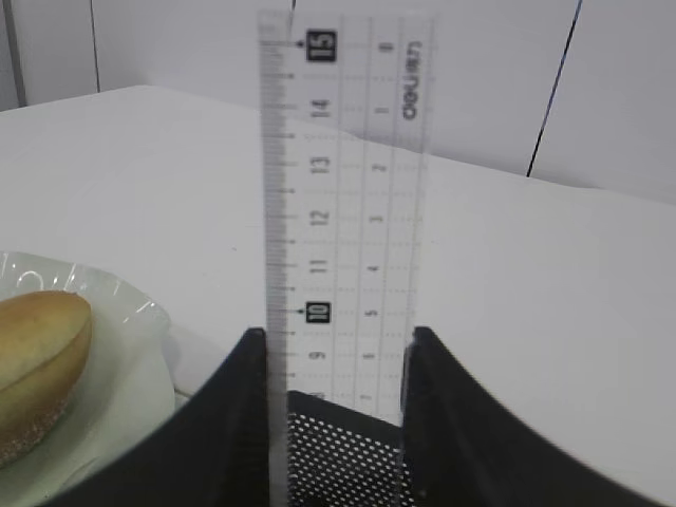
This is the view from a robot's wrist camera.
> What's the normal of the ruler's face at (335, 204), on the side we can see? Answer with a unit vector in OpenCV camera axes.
x=0.00, y=0.38, z=-0.93
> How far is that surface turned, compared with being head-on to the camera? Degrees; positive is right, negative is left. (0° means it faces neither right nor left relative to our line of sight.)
-1
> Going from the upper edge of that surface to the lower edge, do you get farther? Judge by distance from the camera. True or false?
true
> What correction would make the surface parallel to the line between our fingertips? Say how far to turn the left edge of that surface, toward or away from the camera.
turn it 2° toward the camera
